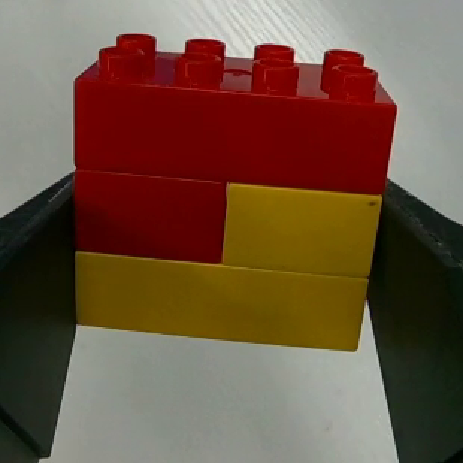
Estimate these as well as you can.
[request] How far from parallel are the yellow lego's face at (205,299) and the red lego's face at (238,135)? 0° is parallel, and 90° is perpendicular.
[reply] 1°
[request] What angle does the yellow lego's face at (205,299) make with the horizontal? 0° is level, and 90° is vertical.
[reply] 32°
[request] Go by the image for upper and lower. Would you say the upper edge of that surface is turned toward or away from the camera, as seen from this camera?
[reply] Toward
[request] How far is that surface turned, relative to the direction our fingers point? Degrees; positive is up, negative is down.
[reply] 33
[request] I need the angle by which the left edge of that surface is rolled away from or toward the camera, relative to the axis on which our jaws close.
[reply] Away by 1°
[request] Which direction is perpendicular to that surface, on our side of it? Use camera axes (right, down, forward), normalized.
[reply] [-0.02, 0.48, -0.88]
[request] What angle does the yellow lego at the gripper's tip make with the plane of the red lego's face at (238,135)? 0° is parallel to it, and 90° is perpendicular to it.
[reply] 1°
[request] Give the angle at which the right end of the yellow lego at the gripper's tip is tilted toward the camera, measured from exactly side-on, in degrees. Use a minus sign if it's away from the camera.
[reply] -1
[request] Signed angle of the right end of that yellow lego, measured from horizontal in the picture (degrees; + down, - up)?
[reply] 5
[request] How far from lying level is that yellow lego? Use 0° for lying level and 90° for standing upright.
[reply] 5°
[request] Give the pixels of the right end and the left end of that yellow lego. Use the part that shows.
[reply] (366,317) and (70,288)
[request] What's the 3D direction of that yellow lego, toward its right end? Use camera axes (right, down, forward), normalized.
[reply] [1.00, 0.09, 0.02]
